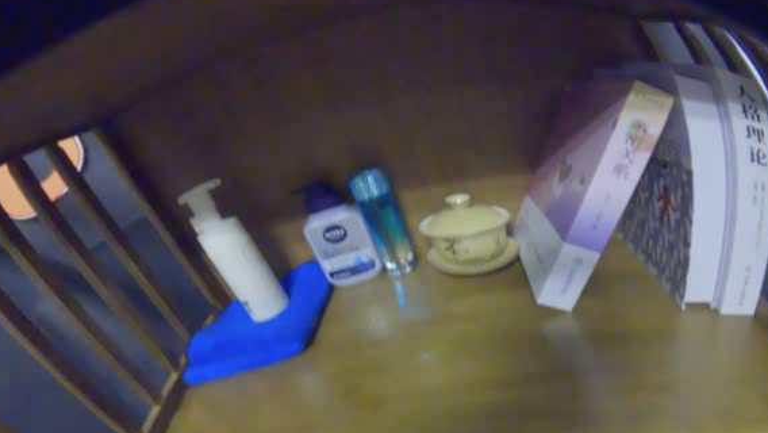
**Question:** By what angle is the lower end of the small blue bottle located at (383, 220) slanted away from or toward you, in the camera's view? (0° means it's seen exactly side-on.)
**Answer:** 25 degrees away

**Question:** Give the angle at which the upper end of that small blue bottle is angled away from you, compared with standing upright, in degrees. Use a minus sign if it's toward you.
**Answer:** -6

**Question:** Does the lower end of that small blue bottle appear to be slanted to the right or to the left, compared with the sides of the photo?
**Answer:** right

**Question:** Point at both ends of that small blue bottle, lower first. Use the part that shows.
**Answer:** (404, 273) and (362, 169)

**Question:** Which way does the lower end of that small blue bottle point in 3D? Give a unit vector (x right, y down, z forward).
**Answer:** [0.29, 0.87, 0.41]

